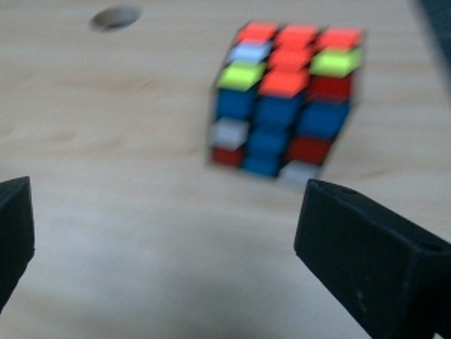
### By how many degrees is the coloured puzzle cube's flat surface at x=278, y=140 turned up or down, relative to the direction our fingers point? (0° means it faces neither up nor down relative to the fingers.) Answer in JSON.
{"direction": "down", "degrees": 35}

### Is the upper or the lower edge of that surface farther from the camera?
Lower

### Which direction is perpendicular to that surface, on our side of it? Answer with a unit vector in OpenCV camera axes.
[-0.22, 0.71, -0.67]

